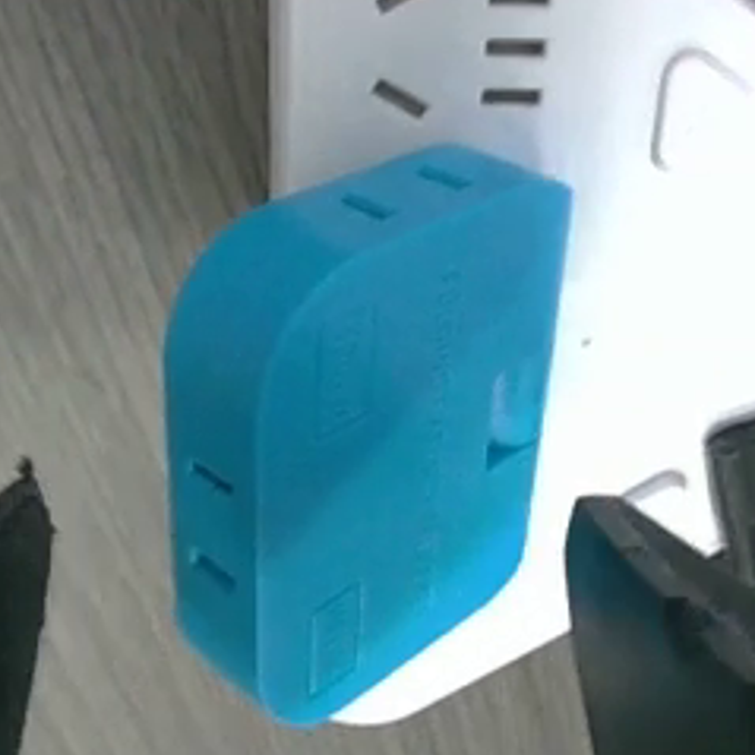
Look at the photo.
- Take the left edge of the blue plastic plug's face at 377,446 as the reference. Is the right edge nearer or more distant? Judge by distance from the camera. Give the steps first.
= Normal (right, down, forward): [0.72, 0.36, -0.60]
Result: More distant.
